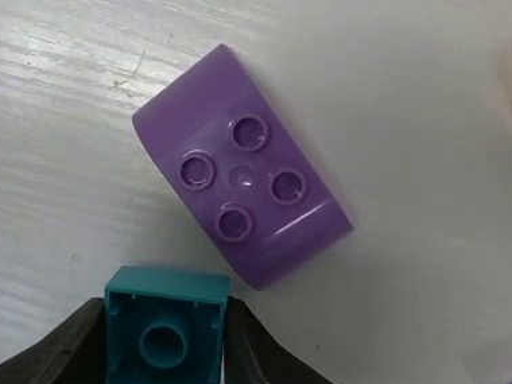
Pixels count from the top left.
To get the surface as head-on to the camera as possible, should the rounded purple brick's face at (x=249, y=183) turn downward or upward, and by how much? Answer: turn it up by 6 deg
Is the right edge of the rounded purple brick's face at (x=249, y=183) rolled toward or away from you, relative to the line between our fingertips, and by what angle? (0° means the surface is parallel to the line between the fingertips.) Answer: toward by 5 deg
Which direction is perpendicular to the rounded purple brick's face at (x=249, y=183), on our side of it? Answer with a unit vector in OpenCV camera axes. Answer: (0.03, 0.11, -0.99)
